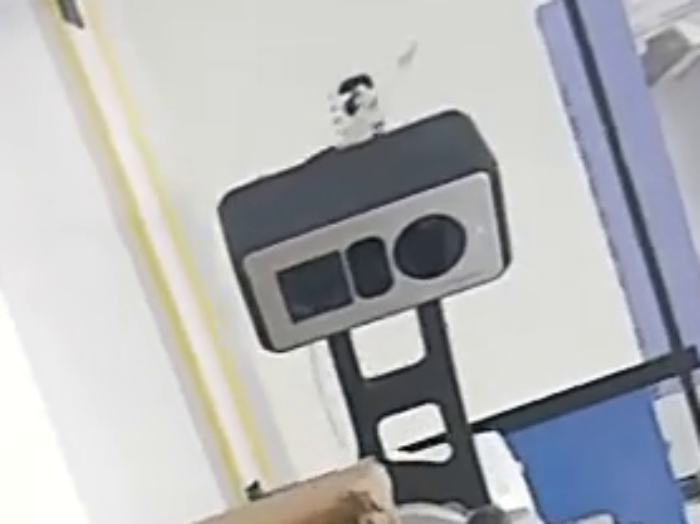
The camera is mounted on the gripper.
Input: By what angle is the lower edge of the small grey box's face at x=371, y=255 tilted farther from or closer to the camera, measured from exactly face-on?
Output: farther by 28 degrees
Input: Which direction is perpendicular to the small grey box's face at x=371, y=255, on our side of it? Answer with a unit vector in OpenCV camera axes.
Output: [0.18, 0.47, -0.87]
